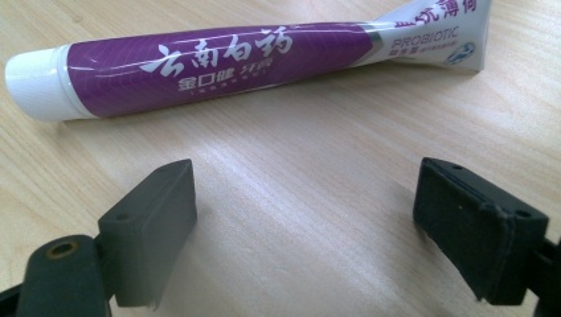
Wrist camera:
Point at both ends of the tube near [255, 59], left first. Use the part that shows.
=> [11, 97] and [487, 25]
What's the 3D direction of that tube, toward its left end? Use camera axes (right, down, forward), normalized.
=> (-0.98, 0.18, -0.08)
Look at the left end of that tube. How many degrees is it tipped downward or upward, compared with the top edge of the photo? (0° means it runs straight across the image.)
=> 9° down
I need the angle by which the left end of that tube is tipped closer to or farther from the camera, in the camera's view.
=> 5° closer
